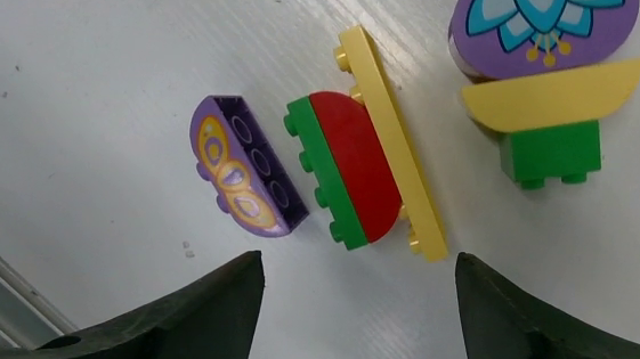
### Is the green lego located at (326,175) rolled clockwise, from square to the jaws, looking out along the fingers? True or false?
False.

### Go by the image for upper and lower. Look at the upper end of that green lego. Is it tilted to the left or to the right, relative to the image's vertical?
Left.

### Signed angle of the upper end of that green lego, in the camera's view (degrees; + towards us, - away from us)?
4

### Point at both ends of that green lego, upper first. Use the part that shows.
(294,101) and (357,248)

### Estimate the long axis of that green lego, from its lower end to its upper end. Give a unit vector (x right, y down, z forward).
x=-0.40, y=-0.92, z=-0.07

